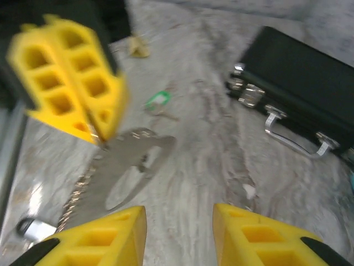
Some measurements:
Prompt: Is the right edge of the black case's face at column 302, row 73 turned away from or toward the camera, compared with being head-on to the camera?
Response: Away.

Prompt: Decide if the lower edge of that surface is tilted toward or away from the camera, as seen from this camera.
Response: Toward.

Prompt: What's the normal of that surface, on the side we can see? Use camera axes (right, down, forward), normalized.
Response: [0.19, -0.56, -0.81]

